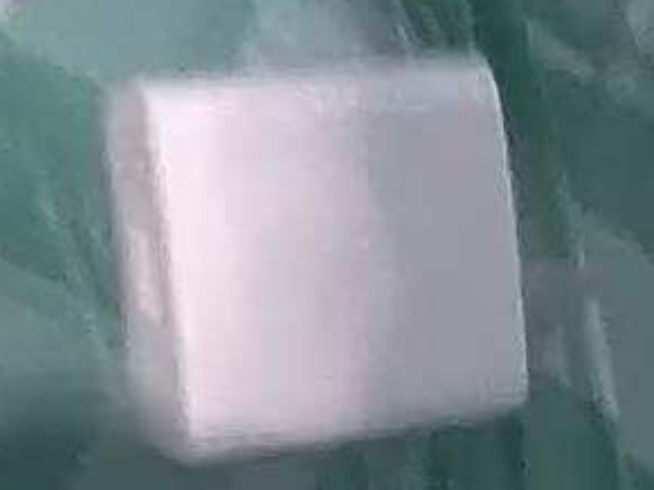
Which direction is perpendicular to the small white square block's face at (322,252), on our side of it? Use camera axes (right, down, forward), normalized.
[0.37, 0.01, -0.93]
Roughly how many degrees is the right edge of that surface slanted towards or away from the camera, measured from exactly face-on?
away from the camera by 22°
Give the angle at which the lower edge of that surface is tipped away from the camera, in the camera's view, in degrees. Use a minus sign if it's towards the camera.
1
